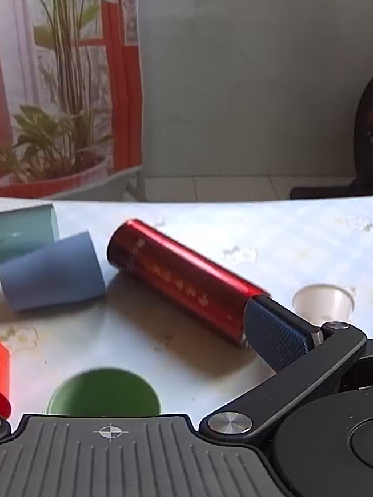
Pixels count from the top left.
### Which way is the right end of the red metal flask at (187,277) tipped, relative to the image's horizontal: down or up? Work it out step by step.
Ends: right (259,324); left (115,230)
Result: down

